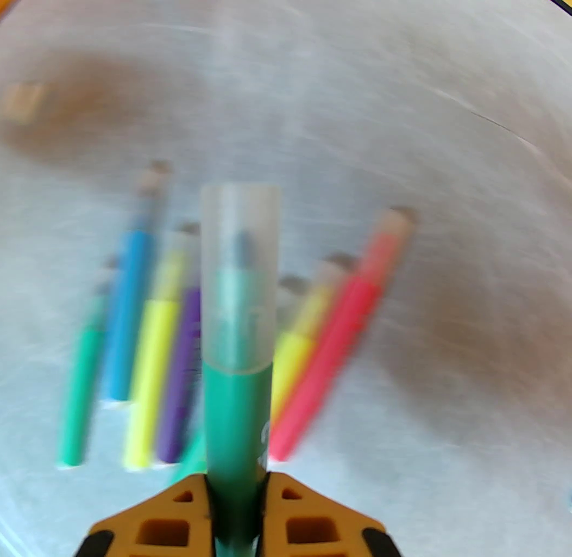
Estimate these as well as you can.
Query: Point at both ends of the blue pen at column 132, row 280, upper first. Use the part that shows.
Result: column 159, row 160 and column 112, row 402
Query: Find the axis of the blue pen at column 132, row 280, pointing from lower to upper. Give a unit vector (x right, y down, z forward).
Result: (0.12, -0.97, 0.22)
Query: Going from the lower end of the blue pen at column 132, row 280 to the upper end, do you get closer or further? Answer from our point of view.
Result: Further.
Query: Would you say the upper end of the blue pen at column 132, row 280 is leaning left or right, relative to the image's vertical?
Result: Right.
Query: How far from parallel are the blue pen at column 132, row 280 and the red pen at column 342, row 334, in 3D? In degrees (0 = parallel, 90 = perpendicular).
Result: 22 degrees.
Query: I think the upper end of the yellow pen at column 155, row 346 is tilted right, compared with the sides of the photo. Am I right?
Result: Yes.
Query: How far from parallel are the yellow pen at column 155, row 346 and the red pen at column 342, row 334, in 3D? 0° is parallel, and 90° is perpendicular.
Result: 18 degrees.
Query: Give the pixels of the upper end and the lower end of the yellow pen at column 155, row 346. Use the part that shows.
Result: column 183, row 221 and column 134, row 470
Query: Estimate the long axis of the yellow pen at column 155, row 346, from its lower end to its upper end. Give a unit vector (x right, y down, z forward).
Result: (0.18, -0.97, 0.17)
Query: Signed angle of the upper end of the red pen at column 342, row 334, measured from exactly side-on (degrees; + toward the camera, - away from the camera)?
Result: -7
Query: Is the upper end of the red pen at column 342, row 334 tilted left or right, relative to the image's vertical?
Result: Right.
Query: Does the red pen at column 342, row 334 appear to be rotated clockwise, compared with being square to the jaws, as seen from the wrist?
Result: Yes.
